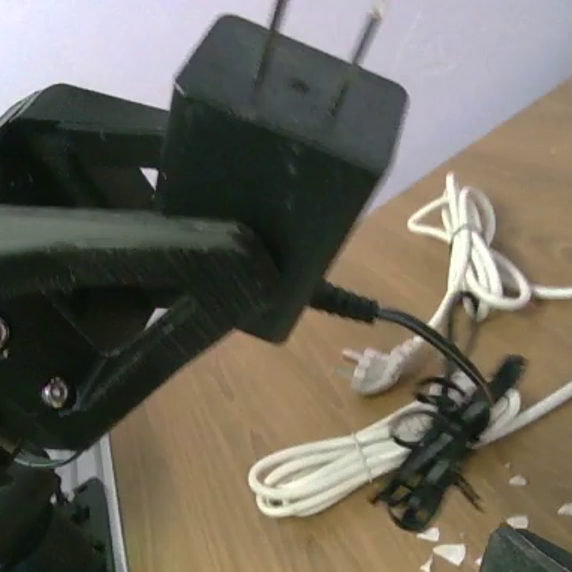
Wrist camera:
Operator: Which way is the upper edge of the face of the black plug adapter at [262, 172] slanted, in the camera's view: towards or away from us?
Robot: towards
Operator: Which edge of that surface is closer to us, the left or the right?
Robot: right
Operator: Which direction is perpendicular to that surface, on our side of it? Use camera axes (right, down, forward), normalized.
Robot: (-0.22, 0.66, -0.72)
